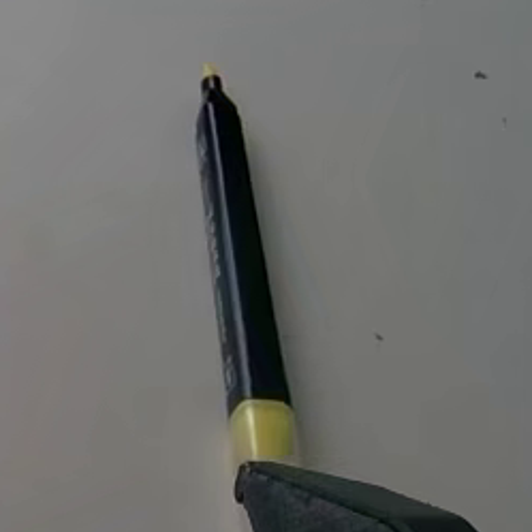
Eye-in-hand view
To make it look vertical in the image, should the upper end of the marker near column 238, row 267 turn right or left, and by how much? Turn it right by 9 deg
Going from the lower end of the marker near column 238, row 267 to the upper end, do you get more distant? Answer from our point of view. Yes
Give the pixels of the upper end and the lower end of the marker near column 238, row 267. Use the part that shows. column 205, row 65 and column 267, row 461
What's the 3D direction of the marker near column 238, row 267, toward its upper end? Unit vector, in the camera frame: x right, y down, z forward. [-0.15, -0.78, 0.61]
